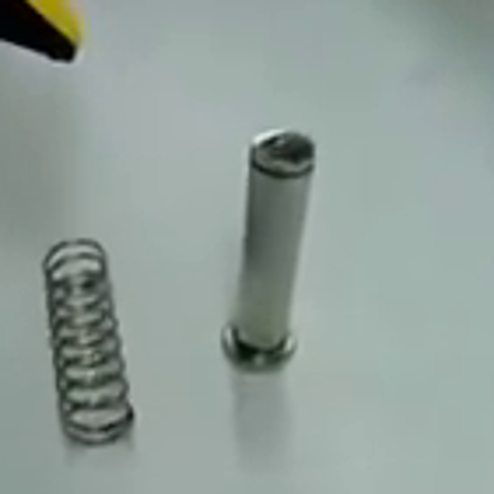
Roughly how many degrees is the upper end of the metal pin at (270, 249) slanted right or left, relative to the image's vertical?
8 degrees right
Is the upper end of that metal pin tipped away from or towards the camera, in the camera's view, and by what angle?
45 degrees towards
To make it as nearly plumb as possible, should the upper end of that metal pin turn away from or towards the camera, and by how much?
turn it 3 degrees away from the camera
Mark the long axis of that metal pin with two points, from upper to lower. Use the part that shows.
(287, 130) and (253, 369)
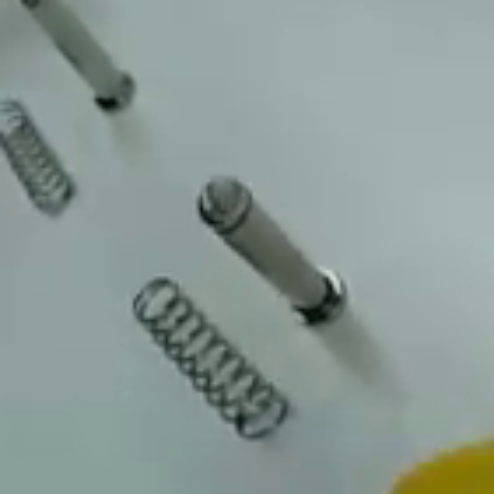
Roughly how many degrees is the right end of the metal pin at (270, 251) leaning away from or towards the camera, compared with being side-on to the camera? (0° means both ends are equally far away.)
56 degrees away
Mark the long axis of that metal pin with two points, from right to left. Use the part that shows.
(336, 314) and (205, 186)
